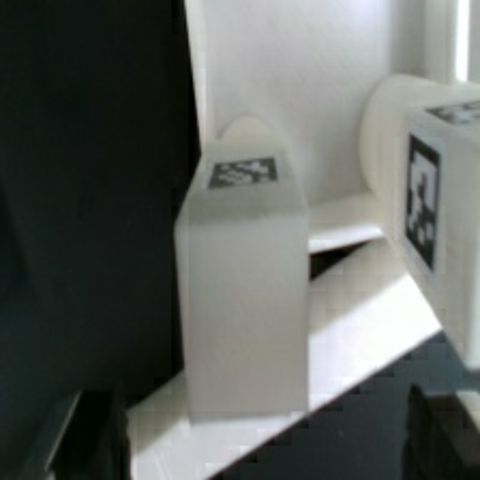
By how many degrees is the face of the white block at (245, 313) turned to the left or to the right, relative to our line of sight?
1 degree to the left
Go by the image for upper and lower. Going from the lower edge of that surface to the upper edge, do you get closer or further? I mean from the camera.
closer
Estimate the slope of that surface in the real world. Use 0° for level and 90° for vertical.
2 degrees
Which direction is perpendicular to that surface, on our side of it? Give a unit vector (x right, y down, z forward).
(-0.03, 0.30, -0.95)
